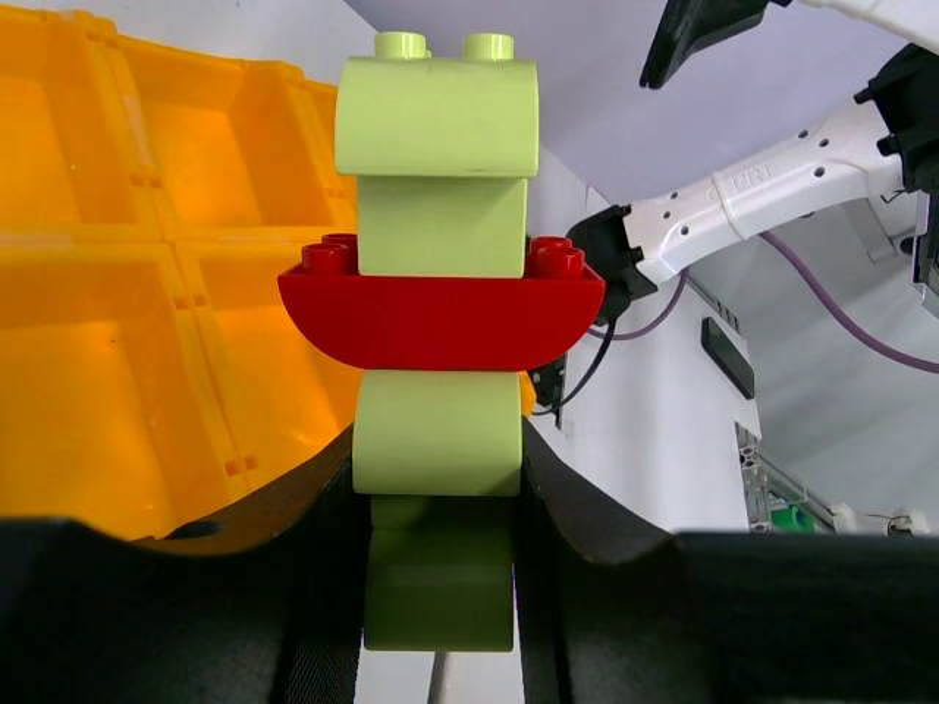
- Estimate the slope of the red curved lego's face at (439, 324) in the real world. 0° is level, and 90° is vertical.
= 64°
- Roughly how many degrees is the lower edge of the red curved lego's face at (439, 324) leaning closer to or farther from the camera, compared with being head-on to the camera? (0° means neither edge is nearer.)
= farther by 20°
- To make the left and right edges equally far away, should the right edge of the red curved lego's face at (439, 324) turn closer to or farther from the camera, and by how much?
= turn it farther from the camera by 5°
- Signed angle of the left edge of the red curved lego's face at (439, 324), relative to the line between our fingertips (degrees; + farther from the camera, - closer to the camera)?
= 1
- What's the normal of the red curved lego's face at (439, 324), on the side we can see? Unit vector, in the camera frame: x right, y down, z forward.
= (-0.03, 0.38, -0.92)
